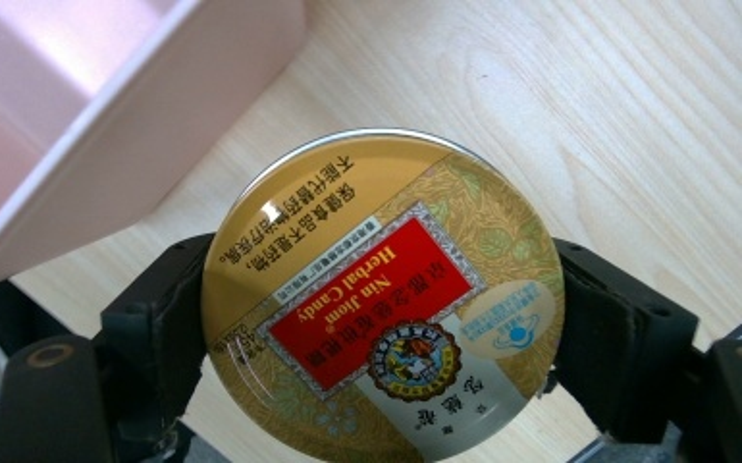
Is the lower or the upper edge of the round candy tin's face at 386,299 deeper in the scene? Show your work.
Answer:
Normal (right, down, forward): [0.04, 0.23, -0.97]
Result: lower
